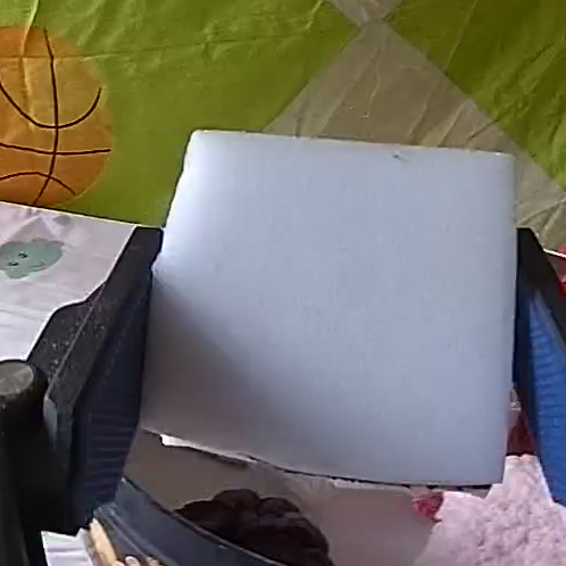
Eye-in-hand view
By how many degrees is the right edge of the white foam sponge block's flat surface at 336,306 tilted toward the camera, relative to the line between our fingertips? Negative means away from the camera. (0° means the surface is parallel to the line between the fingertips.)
6
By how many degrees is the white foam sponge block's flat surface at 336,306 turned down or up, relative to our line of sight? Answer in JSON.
{"direction": "up", "degrees": 12}
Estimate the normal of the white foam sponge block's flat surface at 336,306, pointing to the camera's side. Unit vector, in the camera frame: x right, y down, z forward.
[-0.16, -0.25, -0.96]
